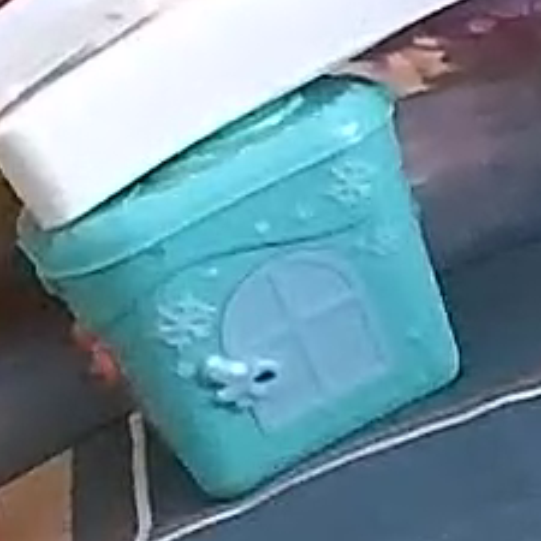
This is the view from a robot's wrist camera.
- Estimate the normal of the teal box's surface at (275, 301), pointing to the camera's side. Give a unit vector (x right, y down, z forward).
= [0.31, 0.29, -0.90]
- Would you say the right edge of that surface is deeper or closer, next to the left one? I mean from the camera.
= deeper
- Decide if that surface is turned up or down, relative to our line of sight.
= down
